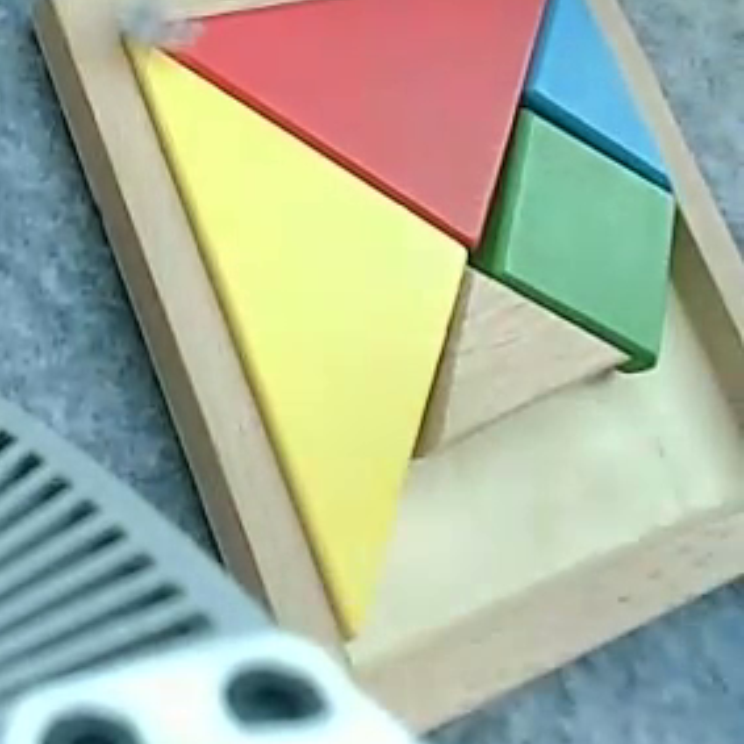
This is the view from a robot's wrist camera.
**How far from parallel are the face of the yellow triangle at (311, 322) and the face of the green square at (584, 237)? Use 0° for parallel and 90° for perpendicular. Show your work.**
Normal (right, down, forward): x=0.58, y=-0.17, z=-0.80
Other normal: x=0.61, y=-0.21, z=-0.76
Result: 3 degrees

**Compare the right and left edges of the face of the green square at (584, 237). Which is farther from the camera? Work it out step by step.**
Normal (right, down, forward): x=0.61, y=-0.21, z=-0.76
Result: The right edge

